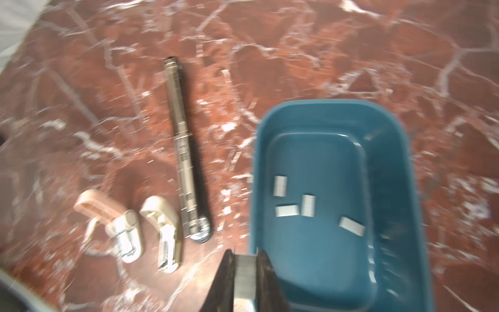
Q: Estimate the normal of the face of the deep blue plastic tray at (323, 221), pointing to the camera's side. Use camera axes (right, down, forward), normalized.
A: x=-0.09, y=-0.23, z=-0.97
